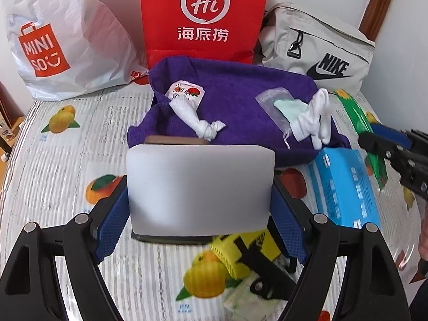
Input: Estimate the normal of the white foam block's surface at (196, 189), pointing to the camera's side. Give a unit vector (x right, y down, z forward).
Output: [0.14, 0.18, -0.97]
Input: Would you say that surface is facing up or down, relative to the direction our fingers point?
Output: up
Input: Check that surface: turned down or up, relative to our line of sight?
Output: down
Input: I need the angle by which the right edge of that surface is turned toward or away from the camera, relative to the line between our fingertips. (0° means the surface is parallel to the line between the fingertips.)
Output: away from the camera by 3°
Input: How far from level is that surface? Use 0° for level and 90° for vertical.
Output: 38°
